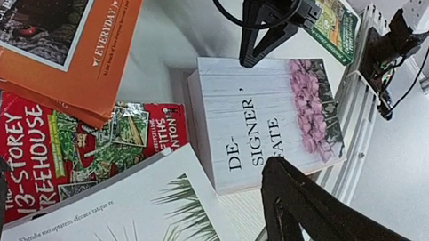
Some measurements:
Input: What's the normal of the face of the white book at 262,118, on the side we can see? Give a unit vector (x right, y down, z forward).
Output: [0.52, -0.24, -0.82]
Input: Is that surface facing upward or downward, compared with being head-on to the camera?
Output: Upward.
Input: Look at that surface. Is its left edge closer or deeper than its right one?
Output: Closer.
